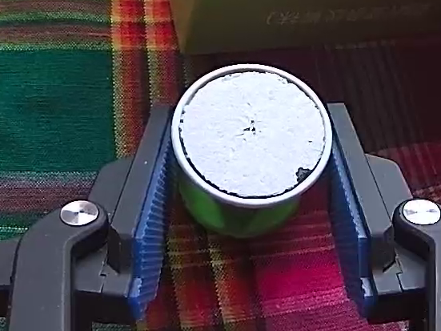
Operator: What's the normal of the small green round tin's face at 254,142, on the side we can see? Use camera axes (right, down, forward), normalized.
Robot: [0.03, -0.36, -0.93]
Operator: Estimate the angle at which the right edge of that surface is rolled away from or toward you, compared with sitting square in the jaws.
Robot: Away by 4°
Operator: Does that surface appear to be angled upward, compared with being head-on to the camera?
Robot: Yep
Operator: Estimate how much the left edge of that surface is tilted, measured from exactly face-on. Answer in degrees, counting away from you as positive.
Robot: -6
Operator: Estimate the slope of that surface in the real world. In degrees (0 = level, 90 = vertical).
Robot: 11°
